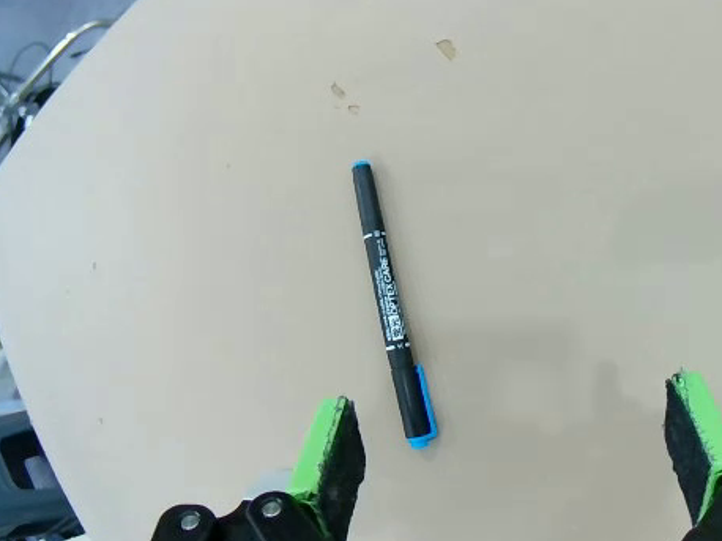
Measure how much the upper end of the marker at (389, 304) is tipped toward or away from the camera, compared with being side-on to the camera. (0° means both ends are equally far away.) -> Away by 5°
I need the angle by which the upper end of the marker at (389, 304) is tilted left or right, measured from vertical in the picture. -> Left by 13°
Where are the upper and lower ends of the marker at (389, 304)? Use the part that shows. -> (359, 161) and (424, 447)
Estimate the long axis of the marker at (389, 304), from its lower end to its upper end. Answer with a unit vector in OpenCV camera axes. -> [-0.21, -0.97, 0.14]
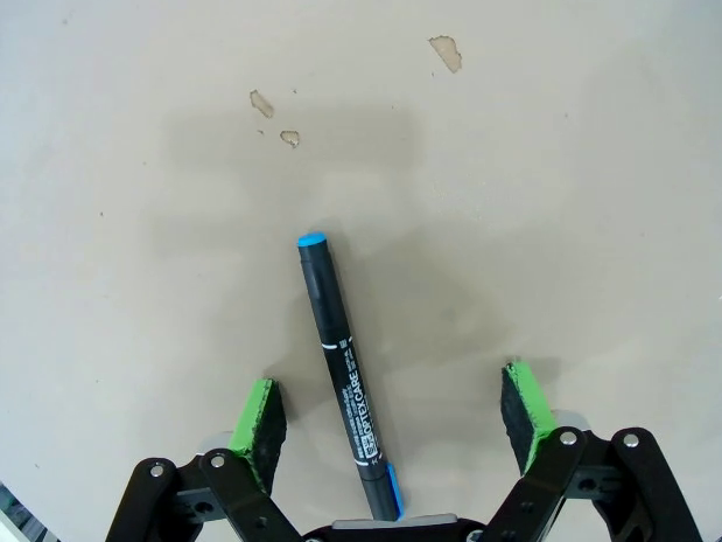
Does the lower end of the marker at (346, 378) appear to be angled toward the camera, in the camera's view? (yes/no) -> No
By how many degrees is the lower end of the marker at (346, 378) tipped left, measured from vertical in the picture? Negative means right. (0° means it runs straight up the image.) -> -16
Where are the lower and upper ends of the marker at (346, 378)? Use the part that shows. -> (389, 521) and (308, 234)
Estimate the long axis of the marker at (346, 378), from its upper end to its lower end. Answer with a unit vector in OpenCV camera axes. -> [0.21, 0.93, 0.28]
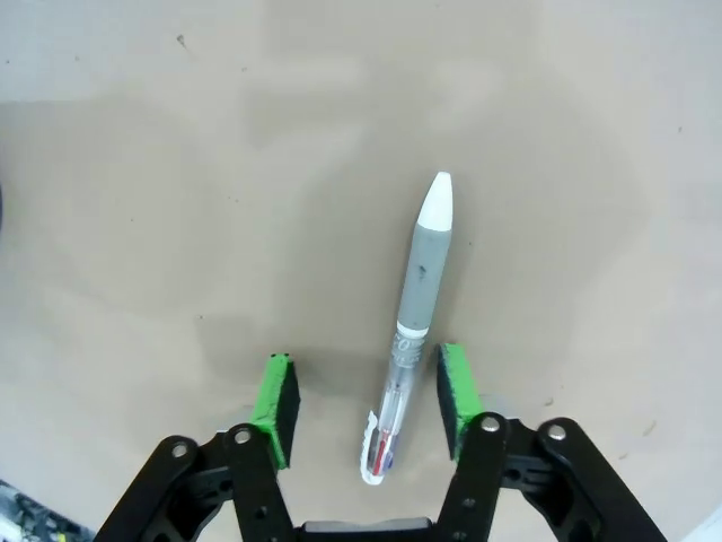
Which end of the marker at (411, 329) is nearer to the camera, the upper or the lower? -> Upper
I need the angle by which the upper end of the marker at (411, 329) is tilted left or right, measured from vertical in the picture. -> Right by 14°
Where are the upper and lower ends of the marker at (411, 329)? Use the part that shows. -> (446, 172) and (371, 484)
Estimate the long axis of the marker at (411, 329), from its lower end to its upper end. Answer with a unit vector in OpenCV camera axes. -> [0.13, -0.88, -0.46]
